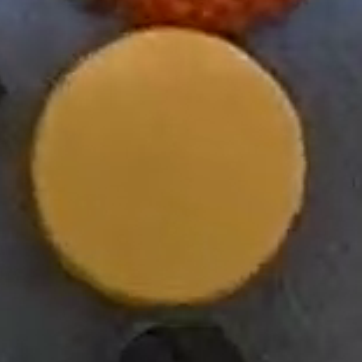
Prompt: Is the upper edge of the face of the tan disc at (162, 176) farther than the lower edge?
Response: Yes.

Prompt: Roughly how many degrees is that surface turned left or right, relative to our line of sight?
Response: Right by 5°.

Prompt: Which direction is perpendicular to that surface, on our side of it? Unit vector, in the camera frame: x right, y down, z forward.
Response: x=0.10, y=-0.18, z=-0.98

